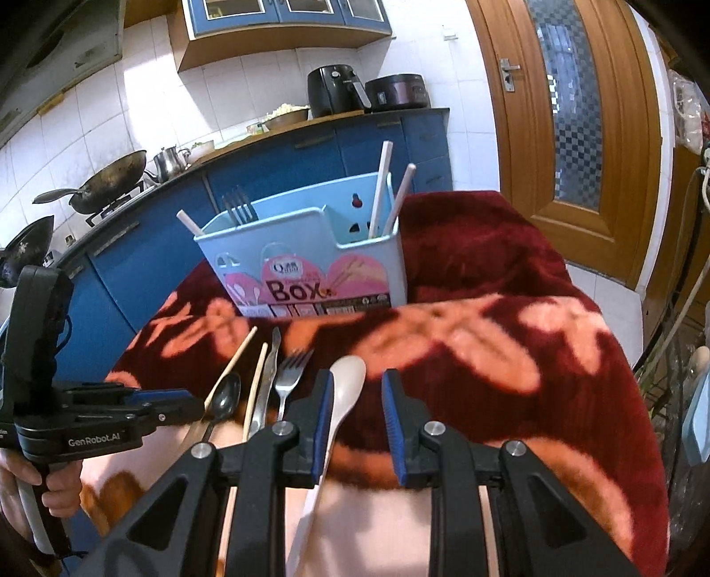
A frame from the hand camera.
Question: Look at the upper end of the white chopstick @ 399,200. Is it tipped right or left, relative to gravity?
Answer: Right.

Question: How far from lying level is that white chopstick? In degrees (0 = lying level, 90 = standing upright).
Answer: 55 degrees.

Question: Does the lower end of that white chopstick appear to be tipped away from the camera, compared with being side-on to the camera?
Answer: Yes.

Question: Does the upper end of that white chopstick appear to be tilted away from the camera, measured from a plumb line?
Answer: No.

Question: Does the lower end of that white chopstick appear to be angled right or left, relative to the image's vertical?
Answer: Left.

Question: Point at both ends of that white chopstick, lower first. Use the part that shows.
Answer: 384,236 and 414,164

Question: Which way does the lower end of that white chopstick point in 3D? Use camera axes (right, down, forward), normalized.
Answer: x=-0.16, y=0.48, z=0.86

